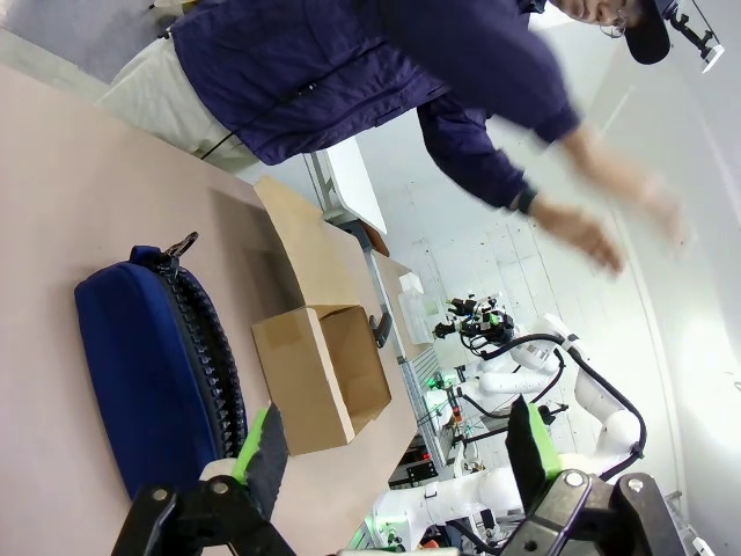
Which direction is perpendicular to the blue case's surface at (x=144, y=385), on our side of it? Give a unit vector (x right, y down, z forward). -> [-0.02, -0.08, -1.00]
